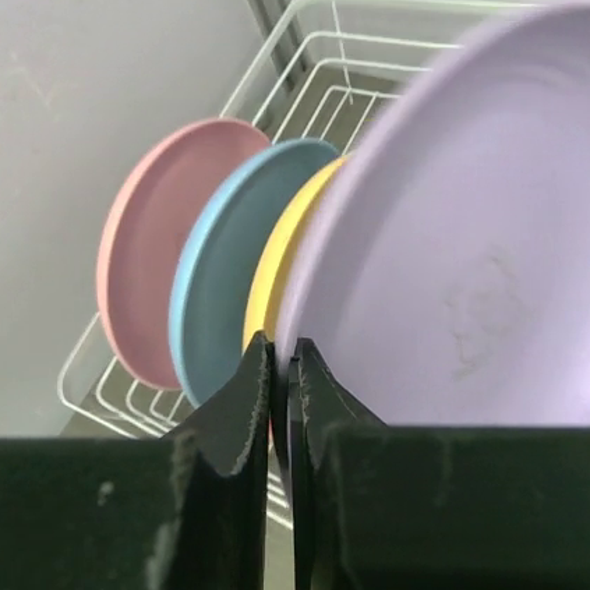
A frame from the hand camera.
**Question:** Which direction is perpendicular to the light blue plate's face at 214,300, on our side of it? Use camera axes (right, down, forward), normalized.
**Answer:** x=0.86, y=0.19, z=-0.48

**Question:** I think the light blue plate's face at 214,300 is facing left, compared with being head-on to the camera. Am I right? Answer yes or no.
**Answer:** No

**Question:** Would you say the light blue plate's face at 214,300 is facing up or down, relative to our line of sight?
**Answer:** Down

